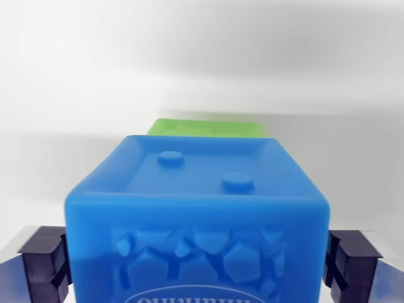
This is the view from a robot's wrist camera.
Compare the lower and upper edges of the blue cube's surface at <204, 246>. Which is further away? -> lower
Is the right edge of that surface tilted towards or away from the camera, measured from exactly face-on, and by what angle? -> away by 1°
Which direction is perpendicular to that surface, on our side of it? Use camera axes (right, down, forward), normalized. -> (0.01, 0.24, -0.97)
